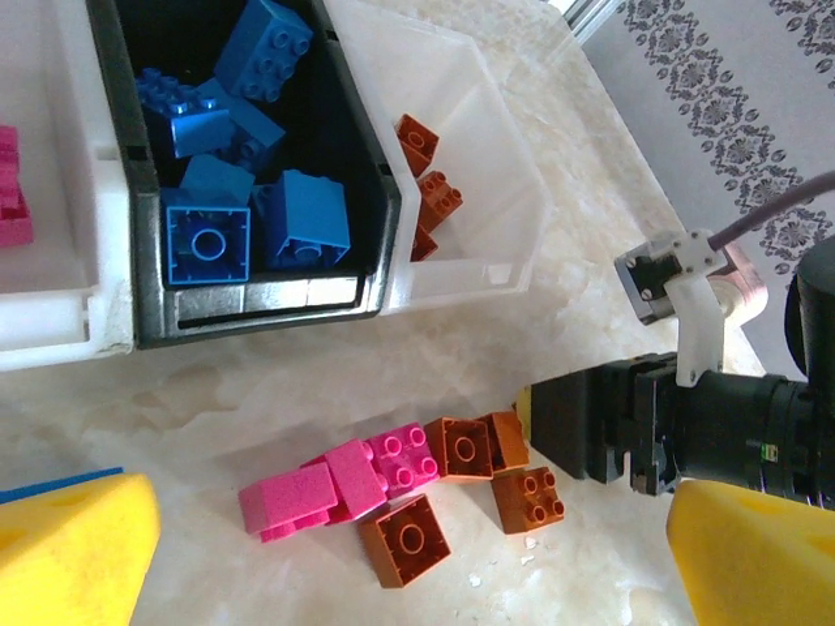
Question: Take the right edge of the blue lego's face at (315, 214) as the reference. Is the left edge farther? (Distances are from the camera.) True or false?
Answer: False.

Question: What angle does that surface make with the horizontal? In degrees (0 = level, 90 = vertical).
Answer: 1°.

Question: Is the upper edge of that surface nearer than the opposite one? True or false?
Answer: False.

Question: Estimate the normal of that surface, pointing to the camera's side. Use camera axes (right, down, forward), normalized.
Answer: (0.53, -0.40, -0.75)

